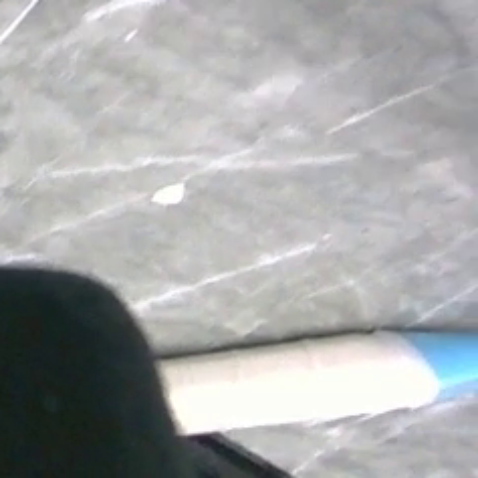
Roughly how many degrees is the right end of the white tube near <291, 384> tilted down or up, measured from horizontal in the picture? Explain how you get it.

Ends: right <431, 366>; left <169, 401>
Result: 8 degrees up

